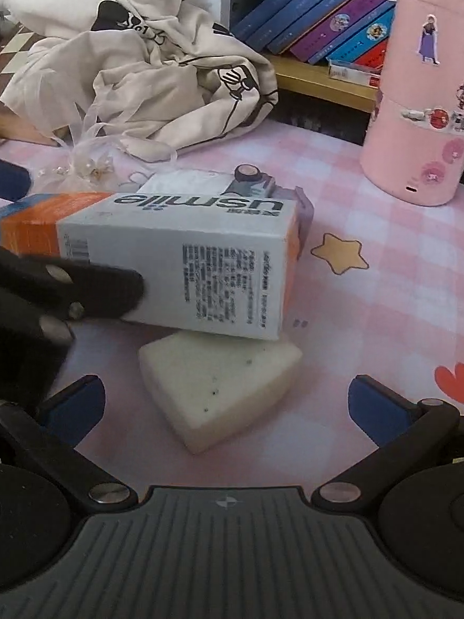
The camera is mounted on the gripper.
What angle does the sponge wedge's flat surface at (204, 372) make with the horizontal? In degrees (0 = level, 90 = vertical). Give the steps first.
Normal (right, down, forward): (-0.01, -0.57, -0.82)
Up: (0.05, -0.62, -0.78)
Result: 5 degrees
